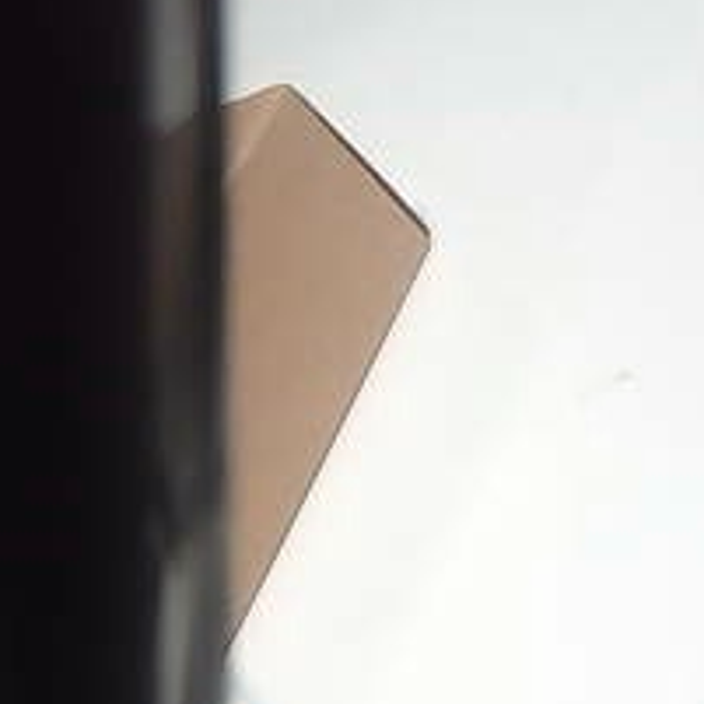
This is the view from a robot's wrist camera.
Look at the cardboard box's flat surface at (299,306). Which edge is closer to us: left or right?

The left edge.

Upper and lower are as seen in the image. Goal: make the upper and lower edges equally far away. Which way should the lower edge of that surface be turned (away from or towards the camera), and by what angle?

Turn it 8 degrees away from the camera.

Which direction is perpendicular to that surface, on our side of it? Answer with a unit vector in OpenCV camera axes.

(0.67, -0.08, -0.73)

